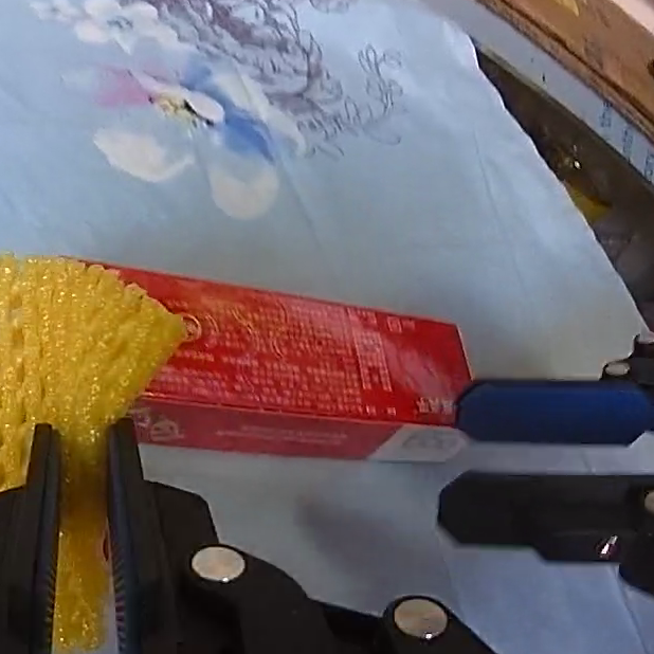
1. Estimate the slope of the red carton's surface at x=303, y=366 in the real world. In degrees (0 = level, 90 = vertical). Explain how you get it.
Normal (right, down, forward): x=0.46, y=-0.56, z=-0.69
Up: x=0.47, y=-0.54, z=-0.70
Result: 1 deg
